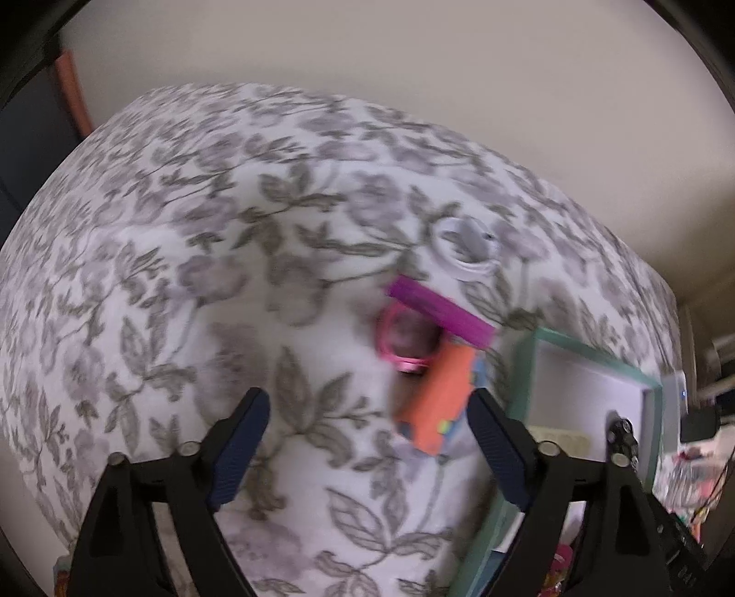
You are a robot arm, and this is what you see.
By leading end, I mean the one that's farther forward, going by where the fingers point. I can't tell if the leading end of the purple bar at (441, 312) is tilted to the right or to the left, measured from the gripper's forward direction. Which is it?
to the left
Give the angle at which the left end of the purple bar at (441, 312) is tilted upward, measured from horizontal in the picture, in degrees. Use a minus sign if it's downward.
32
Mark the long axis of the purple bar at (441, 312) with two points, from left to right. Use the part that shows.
(391, 282) and (490, 342)
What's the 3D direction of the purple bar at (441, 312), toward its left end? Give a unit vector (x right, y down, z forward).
(-0.84, -0.51, 0.20)
